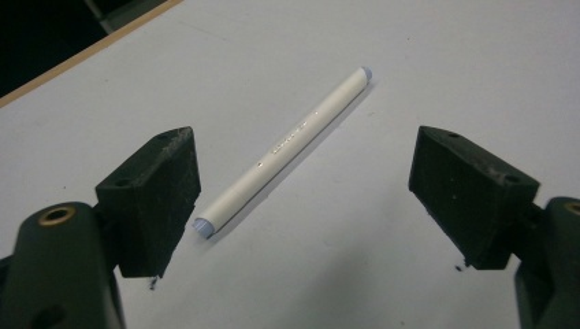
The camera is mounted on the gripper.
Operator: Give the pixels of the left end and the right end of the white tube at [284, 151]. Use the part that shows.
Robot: [199, 232] and [370, 70]
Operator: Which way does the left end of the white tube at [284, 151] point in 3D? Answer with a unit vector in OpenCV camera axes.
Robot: [-0.67, 0.66, -0.33]
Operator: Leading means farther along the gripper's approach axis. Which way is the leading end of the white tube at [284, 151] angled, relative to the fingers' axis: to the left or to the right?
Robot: Right
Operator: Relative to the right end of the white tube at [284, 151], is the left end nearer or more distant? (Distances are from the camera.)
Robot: Nearer
